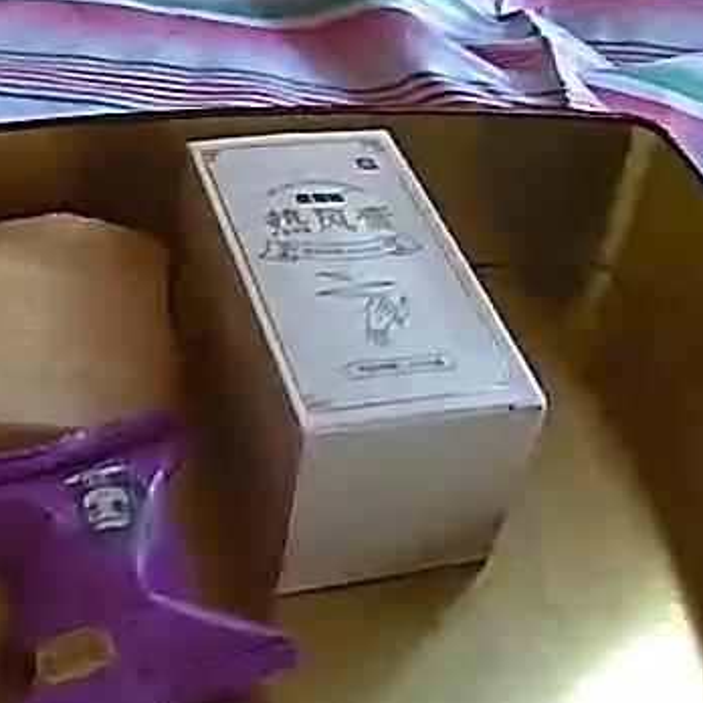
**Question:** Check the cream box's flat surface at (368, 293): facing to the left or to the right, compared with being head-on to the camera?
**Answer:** right

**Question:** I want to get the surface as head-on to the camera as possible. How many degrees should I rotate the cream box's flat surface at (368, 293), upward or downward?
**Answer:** turn it 50° down

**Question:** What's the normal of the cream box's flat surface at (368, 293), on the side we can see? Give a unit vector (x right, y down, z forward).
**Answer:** [0.17, -0.73, -0.66]

